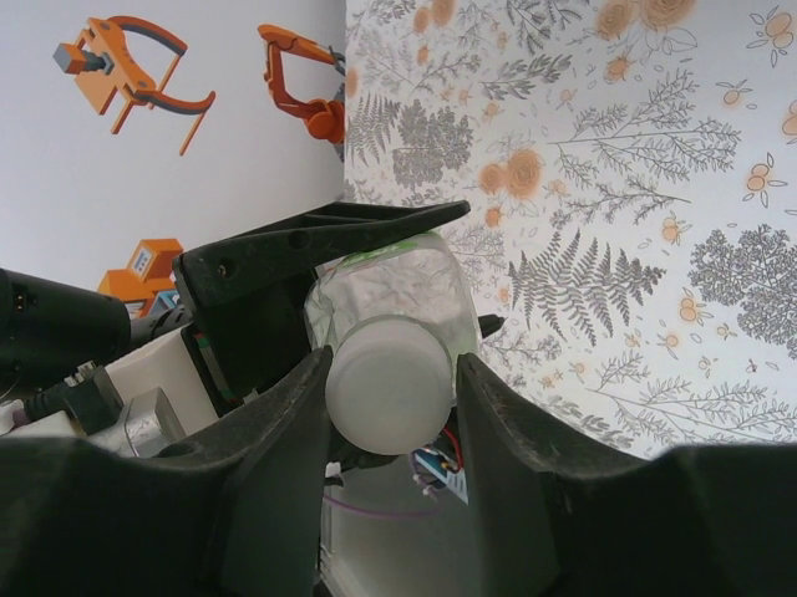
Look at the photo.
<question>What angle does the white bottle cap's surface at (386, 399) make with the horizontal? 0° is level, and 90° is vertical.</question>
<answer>60°.</answer>
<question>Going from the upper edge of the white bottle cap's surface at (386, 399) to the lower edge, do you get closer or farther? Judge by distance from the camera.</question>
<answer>Farther.</answer>
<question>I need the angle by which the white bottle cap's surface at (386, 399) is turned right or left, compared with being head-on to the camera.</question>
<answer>2° right.</answer>
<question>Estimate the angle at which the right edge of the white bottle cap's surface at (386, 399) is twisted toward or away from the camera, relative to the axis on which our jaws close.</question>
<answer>4° away from the camera.</answer>
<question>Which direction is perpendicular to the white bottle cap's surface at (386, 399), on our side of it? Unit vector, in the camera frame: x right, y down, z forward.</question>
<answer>[0.06, 0.22, -0.97]</answer>
